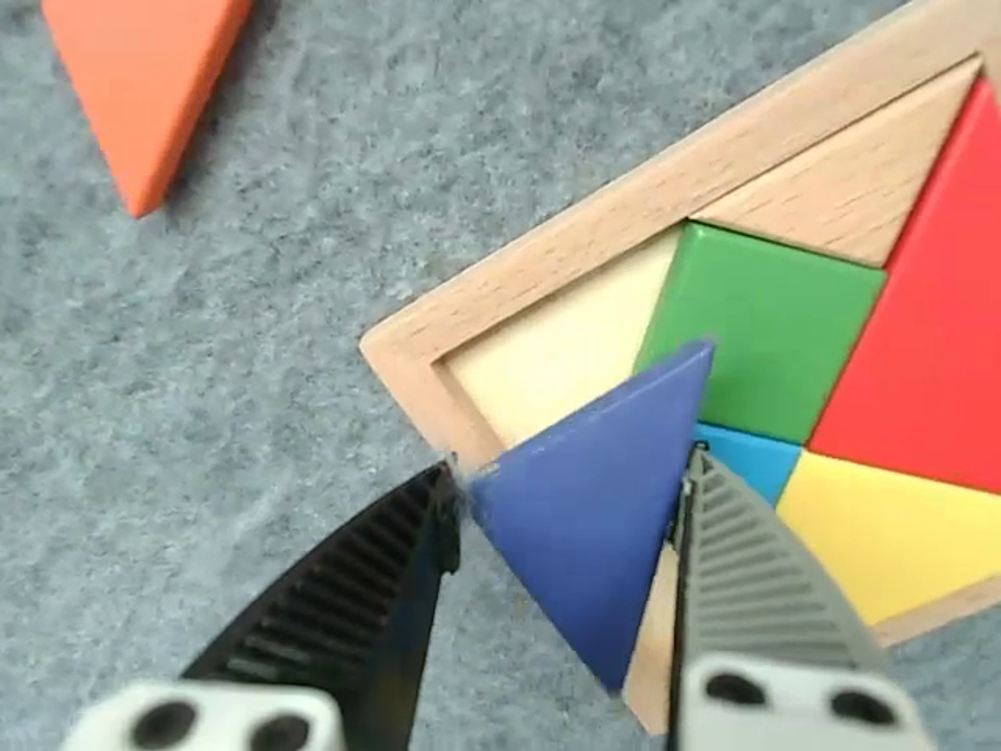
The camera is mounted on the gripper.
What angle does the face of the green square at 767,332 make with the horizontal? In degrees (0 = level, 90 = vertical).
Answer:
1°
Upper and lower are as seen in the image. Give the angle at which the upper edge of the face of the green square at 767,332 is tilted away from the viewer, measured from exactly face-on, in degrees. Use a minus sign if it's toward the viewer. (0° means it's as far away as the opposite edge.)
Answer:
-22
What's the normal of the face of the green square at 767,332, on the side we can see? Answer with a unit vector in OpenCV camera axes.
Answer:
(-0.04, 0.41, -0.91)
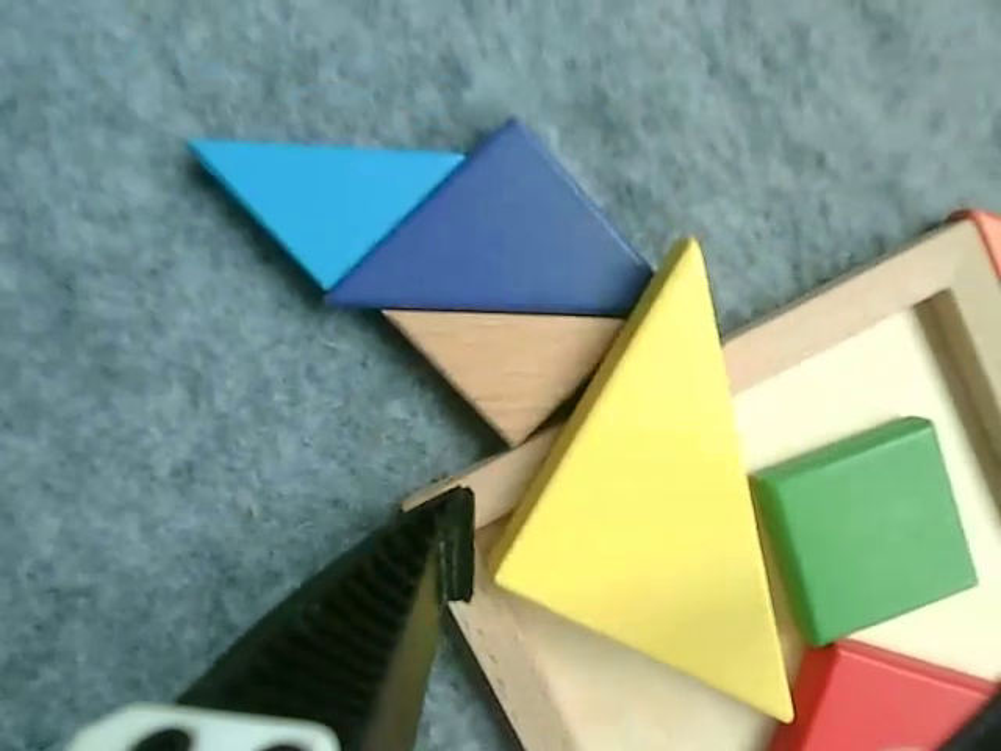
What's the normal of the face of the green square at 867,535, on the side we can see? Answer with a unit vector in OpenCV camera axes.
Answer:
(0.04, 0.06, -1.00)
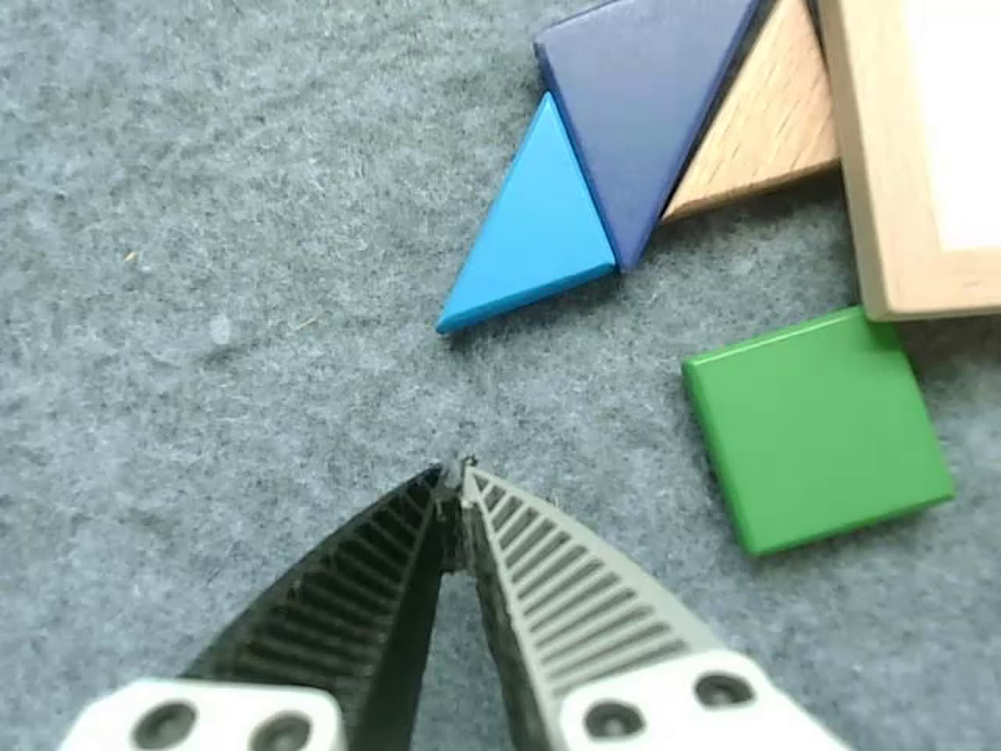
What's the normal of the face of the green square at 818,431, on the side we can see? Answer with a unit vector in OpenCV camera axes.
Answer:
(-0.06, -0.09, -0.99)
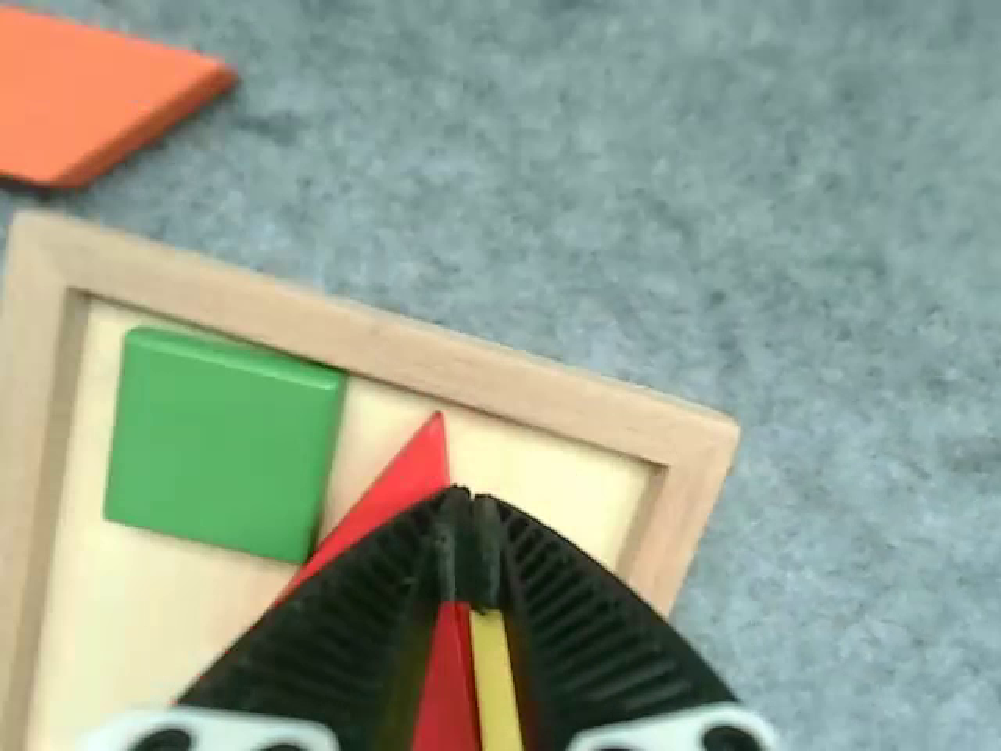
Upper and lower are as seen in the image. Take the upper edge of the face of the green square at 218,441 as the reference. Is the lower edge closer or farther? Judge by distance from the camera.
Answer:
farther
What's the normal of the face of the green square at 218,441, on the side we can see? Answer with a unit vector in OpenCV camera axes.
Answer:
(-0.02, 0.23, -0.97)
